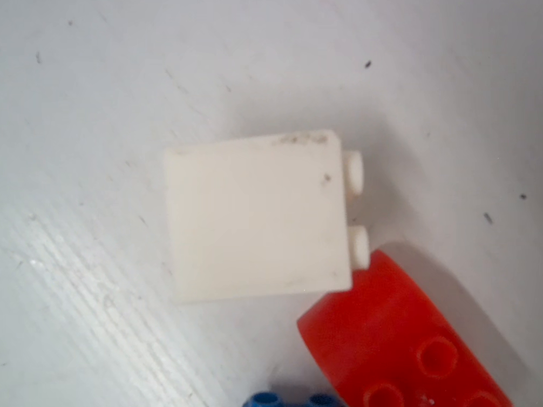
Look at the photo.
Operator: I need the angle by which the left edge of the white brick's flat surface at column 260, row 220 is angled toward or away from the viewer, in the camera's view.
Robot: 6 deg away
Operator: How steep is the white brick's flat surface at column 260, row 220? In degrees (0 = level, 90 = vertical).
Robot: 1 deg
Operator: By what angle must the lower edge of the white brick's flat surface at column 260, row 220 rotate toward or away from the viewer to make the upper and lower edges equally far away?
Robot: turn it 1 deg away from the viewer
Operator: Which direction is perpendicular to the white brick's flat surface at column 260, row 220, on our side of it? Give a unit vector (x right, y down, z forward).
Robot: [-0.07, -0.06, -1.00]
